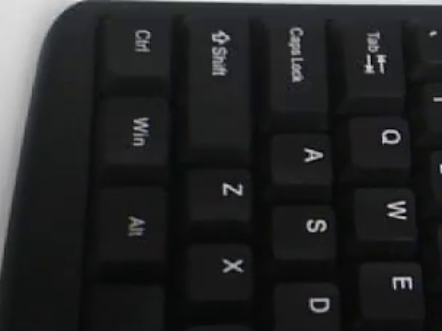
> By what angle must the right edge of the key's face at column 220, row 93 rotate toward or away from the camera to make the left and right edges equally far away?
Turn it away from the camera by 2°
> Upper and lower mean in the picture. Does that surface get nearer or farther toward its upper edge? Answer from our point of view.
Farther
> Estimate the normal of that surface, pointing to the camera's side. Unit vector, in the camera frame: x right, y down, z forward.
x=-0.04, y=-0.50, z=-0.86
